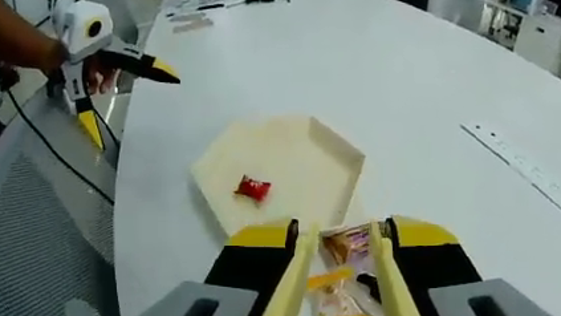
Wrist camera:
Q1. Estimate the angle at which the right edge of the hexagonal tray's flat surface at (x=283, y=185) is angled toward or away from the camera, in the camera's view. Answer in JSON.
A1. {"direction": "toward", "degrees": 5}

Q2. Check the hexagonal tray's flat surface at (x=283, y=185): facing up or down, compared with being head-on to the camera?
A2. up

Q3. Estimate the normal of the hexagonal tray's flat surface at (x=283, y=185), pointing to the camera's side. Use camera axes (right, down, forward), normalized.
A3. x=-0.06, y=-0.72, z=-0.69

